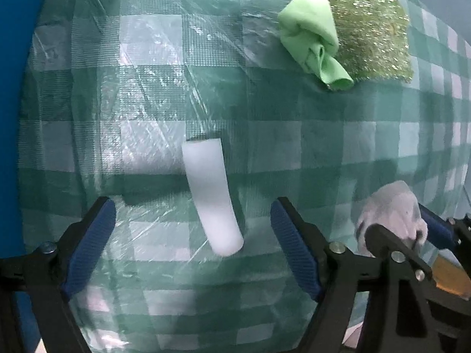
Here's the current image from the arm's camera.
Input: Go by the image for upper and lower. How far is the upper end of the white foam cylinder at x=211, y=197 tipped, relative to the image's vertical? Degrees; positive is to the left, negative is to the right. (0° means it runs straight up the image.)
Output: 14
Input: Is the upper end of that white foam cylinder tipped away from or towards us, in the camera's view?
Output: Towards.
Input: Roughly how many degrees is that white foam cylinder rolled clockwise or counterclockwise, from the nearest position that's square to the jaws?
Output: 15 degrees CCW.
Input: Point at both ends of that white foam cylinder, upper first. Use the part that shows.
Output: x=196, y=138 and x=226, y=256
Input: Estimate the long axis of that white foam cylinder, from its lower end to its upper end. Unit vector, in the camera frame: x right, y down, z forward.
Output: (-0.21, -0.92, -0.32)
